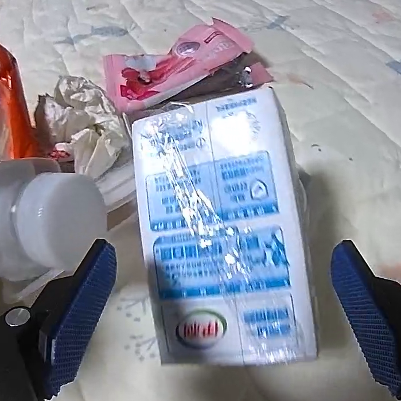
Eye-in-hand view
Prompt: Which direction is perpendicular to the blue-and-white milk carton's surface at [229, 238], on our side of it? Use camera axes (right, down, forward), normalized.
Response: (-0.36, -0.07, -0.93)

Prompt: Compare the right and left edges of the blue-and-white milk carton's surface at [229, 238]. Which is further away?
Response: left

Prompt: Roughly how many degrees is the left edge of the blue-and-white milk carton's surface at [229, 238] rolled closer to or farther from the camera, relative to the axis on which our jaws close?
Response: farther by 18°

